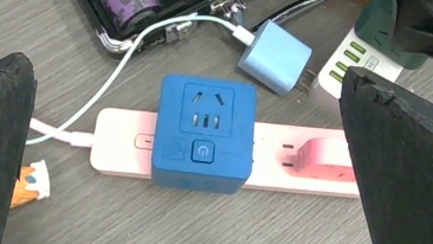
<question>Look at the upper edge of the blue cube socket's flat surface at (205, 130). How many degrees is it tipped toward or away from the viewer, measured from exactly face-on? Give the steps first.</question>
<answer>Normal (right, down, forward): [0.09, -0.26, -0.96]
Result: 14° away</answer>
